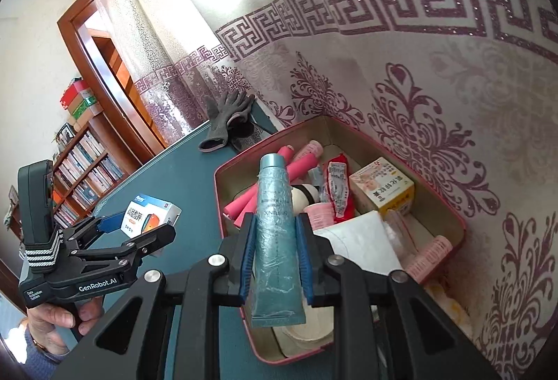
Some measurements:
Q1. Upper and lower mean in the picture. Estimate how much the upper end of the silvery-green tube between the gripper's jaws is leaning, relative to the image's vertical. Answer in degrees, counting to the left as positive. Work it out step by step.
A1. Ends: upper (x=275, y=153); lower (x=278, y=327)
Result: 1

